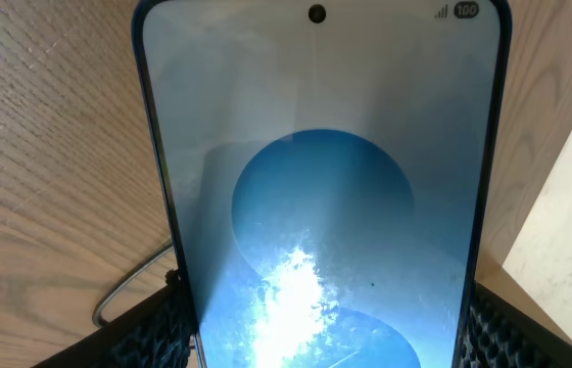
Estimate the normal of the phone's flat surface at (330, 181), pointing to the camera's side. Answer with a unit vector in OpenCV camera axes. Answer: [-0.16, 0.35, -0.93]
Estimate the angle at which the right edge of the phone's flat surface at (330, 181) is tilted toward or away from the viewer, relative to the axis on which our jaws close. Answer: Toward by 2°
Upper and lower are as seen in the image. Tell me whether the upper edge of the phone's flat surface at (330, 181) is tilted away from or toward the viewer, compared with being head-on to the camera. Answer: Toward
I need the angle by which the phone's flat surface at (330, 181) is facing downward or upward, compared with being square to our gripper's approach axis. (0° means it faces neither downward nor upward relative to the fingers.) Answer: Up by 6°
